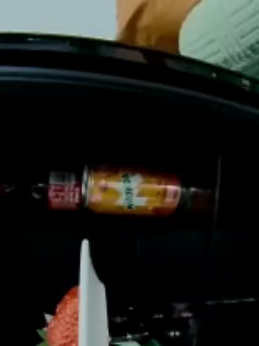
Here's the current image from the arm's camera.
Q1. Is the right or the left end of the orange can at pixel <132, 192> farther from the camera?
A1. The right end

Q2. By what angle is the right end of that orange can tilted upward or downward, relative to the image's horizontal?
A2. 5° downward

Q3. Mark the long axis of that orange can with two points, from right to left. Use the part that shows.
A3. <181, 197> and <84, 188>

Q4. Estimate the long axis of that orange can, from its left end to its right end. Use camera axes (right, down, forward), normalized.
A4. x=0.96, y=0.10, z=0.25

